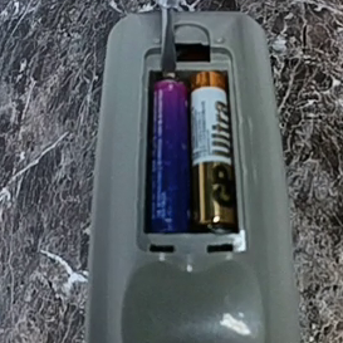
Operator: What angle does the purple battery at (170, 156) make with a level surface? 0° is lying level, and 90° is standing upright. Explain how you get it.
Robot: Ends: upper (171, 79); lower (169, 233)
Axis, lower to upper (right, down, forward): (0.01, -0.92, 0.40)
Up: (-0.52, -0.24, -0.82)
Result: 7°.
